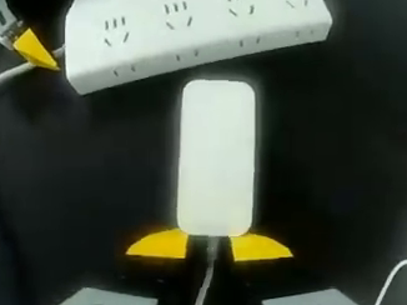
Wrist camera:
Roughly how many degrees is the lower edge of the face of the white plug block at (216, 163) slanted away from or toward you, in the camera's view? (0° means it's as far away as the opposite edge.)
Toward me by 7 deg
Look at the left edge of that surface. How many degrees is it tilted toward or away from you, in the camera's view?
Away from me by 3 deg
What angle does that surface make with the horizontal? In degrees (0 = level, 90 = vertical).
9 deg
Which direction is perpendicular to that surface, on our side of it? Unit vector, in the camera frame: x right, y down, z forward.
x=-0.09, y=-0.16, z=-0.98
